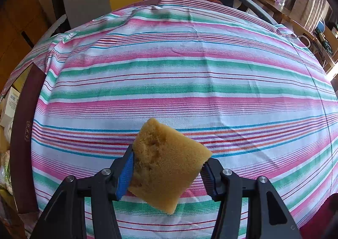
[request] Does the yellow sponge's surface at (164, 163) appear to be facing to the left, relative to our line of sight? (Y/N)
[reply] Y
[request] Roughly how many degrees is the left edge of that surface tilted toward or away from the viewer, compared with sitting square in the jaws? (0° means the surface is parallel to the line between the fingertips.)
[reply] Away by 16°
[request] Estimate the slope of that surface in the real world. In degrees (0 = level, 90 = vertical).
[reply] 15°
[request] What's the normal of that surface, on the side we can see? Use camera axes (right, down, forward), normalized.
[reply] (-0.25, -0.24, -0.94)
